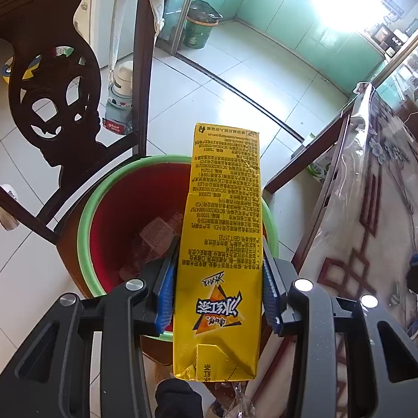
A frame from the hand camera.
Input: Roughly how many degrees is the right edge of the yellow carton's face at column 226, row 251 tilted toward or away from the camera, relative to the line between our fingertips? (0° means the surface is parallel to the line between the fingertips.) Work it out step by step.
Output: Normal (right, down, forward): [0.06, -0.33, -0.94]
Line between the fingertips: [1.00, 0.01, -0.03]
Result: Away by 5°
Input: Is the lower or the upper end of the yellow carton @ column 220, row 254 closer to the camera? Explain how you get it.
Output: Ends: lower column 214, row 382; upper column 226, row 124
Axis, upper to lower (right, down, forward): [-0.06, 0.94, -0.32]
Result: Lower
